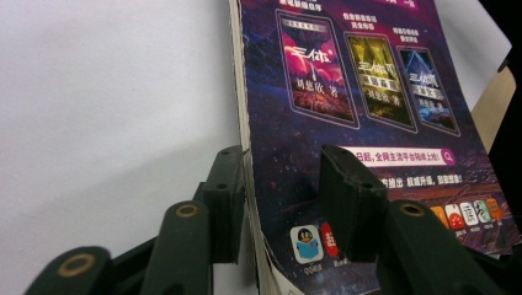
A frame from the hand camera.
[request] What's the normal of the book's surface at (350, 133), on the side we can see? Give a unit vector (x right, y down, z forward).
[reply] (0.33, -0.33, -0.89)
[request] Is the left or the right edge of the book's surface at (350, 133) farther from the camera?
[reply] Right.
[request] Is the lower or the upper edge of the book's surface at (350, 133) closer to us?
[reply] Lower.
